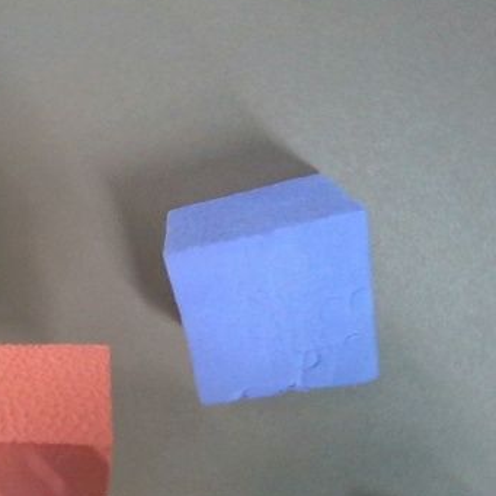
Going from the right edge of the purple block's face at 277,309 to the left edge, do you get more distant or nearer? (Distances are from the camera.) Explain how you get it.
Normal (right, down, forward): x=0.12, y=0.31, z=-0.94
Result: Nearer.
